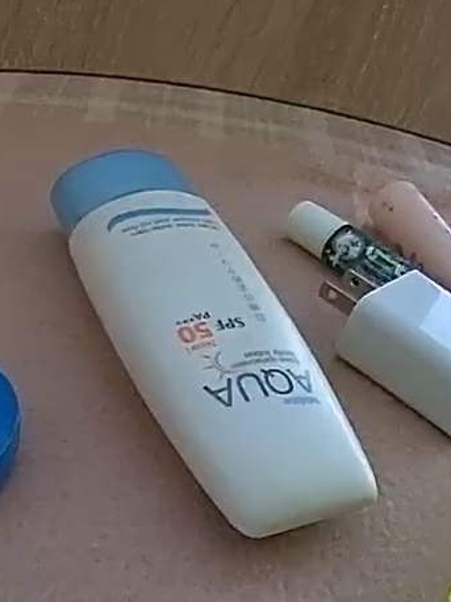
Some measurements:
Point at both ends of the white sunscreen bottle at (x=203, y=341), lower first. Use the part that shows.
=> (x=315, y=534) and (x=92, y=154)
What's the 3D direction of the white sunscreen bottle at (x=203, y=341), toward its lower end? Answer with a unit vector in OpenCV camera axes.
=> x=0.41, y=0.67, z=-0.62
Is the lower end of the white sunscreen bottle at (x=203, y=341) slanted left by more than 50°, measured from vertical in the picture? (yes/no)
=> no
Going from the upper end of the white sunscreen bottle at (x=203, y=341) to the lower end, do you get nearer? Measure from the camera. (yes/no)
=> yes
